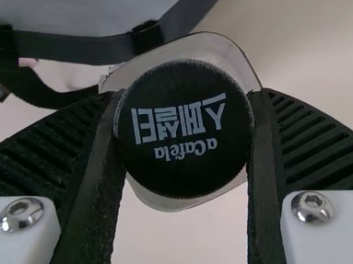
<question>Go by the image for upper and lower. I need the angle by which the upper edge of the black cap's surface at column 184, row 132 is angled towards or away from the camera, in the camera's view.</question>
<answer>10 degrees towards</answer>
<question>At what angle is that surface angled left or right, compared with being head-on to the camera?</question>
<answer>4 degrees left</answer>
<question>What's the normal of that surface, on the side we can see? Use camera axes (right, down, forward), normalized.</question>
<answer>(-0.09, 0.17, -0.98)</answer>
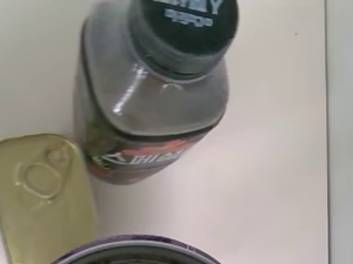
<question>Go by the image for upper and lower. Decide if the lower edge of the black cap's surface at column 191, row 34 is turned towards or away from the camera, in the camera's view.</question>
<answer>Towards</answer>
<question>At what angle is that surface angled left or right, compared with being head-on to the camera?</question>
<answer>18 degrees right</answer>
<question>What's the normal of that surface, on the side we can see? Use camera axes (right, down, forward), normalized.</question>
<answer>(0.25, -0.25, -0.94)</answer>
